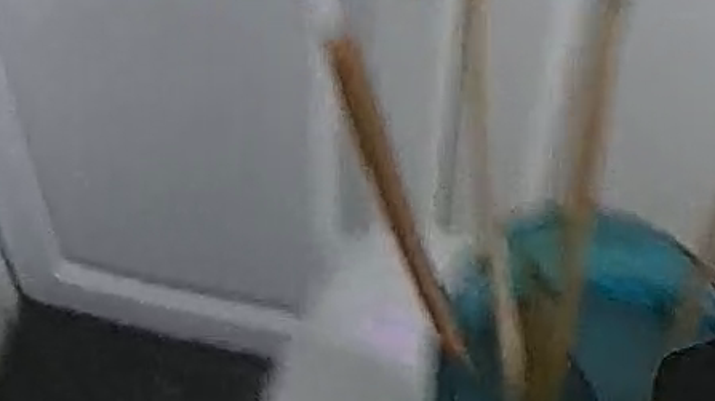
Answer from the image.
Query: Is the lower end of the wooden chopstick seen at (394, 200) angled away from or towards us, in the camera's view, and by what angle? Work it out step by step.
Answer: Ends: lower (460, 363); upper (336, 34)
Axis, upper to lower (right, down, forward): (0.33, 0.83, 0.45)
Result: Away by 28 degrees.
